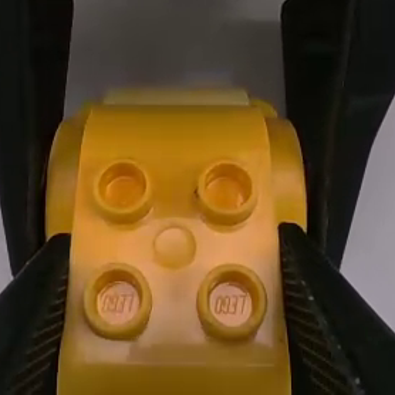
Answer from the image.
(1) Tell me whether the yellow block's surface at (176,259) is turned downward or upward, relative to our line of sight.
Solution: Upward.
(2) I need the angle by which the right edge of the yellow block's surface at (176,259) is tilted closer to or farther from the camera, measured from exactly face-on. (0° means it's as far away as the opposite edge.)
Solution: Farther from the camera by 1°.
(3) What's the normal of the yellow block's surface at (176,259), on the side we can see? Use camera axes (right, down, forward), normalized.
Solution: (0.05, -0.32, -0.95)
